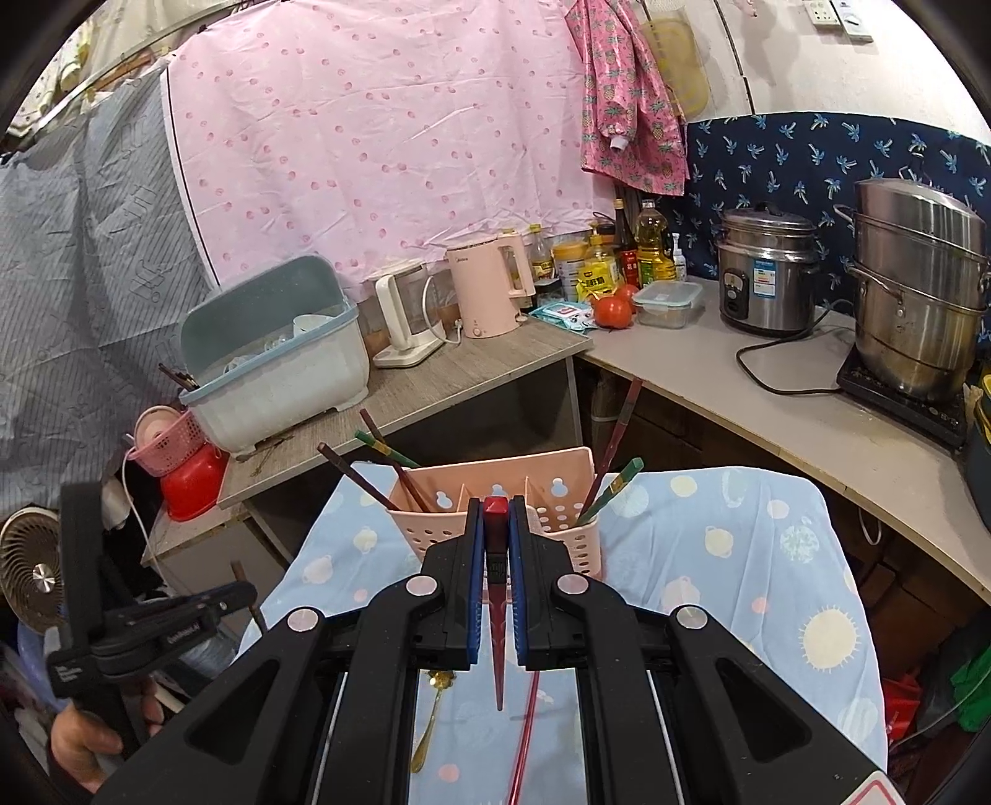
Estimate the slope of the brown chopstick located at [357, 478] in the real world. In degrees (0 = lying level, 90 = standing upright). 73 degrees.
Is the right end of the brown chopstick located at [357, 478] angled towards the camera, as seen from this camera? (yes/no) No.
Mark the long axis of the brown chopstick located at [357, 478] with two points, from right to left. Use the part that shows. [397, 511] and [318, 444]
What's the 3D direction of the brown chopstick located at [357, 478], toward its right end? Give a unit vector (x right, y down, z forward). x=0.36, y=0.63, z=0.69
